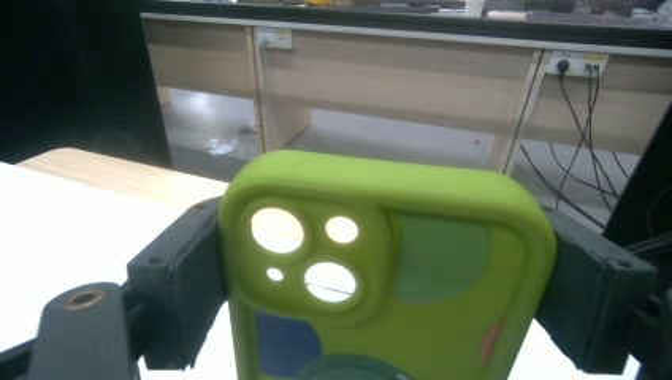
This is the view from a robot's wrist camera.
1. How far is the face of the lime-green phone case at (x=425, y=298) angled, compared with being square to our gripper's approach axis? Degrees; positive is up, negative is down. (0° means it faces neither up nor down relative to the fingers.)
-2
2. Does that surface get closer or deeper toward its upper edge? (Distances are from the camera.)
closer
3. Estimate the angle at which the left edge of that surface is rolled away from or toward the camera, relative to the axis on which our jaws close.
7 degrees away
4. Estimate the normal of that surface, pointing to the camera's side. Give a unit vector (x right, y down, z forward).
[-0.12, 0.33, -0.94]
